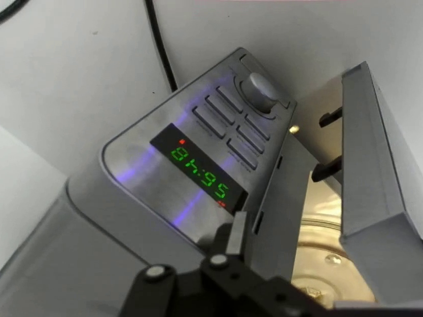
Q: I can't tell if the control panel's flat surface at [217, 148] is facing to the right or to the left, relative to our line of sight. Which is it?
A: to the right
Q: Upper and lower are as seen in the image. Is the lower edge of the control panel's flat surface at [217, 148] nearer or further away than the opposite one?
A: nearer
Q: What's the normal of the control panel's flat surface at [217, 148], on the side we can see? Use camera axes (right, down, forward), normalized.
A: x=0.61, y=-0.57, z=-0.55
